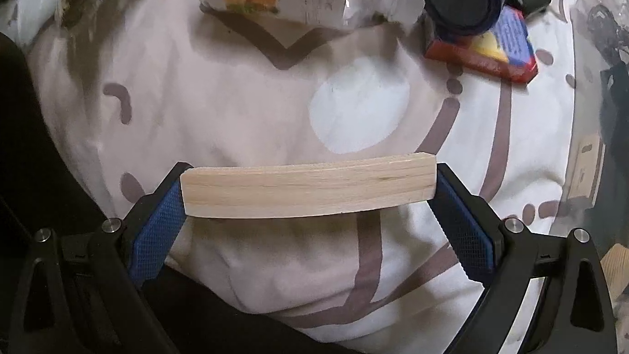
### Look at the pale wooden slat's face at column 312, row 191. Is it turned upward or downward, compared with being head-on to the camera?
down

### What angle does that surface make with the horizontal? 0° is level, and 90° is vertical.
11°

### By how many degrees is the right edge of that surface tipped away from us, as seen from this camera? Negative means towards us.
2

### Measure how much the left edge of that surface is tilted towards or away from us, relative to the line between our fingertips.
2° towards

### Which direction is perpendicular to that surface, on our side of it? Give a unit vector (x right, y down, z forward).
(0.03, 0.13, -0.99)

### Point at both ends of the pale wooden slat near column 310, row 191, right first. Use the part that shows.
column 437, row 171 and column 181, row 196

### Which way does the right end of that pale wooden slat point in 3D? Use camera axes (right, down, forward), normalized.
(0.99, -0.10, 0.02)

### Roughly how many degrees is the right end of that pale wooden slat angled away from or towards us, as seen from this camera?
0°

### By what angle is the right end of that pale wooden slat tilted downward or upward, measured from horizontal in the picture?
5° up

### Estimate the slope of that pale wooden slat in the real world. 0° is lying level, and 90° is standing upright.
3°

